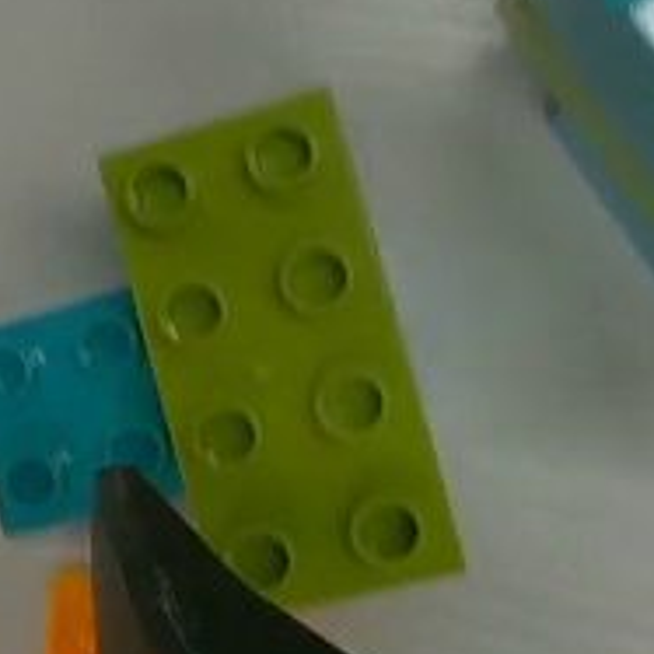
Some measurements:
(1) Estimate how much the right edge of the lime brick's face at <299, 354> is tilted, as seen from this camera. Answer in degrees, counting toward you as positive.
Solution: 5
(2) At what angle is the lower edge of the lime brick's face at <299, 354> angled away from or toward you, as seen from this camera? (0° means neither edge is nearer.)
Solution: 0 degrees
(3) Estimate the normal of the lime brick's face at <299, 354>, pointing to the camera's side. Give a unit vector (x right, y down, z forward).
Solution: (-0.06, -0.02, -1.00)
